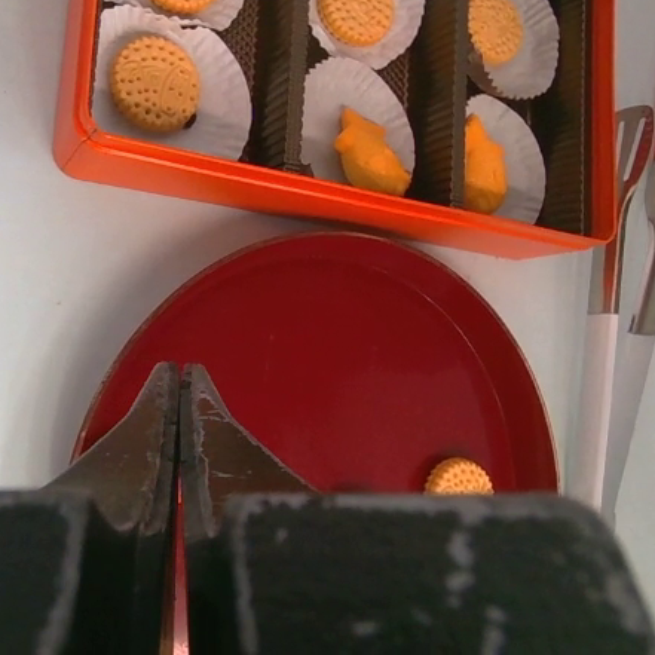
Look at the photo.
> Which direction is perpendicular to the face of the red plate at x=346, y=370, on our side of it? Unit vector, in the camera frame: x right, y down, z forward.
x=0.55, y=-0.03, z=-0.83
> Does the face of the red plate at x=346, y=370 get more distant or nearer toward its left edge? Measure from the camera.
Nearer.
